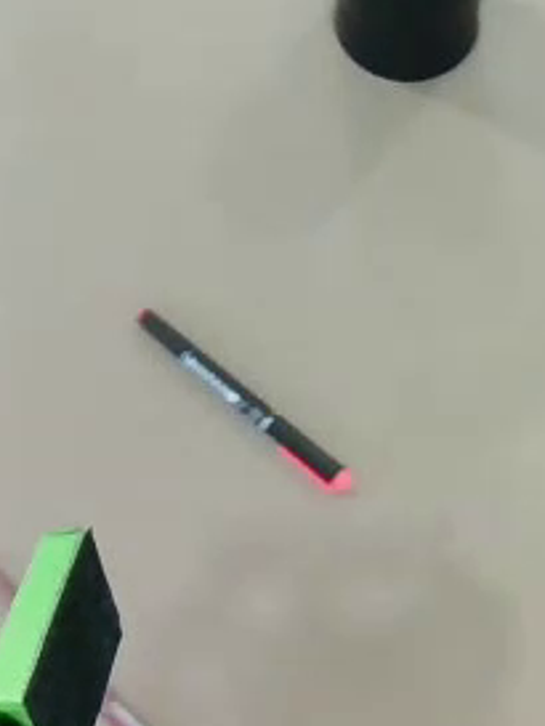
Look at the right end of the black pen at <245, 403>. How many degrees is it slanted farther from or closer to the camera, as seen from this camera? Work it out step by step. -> Ends: right <351, 491>; left <140, 313>
Axis, left to right (right, down, forward): x=0.75, y=0.62, z=-0.21
Result: Closer by 12°
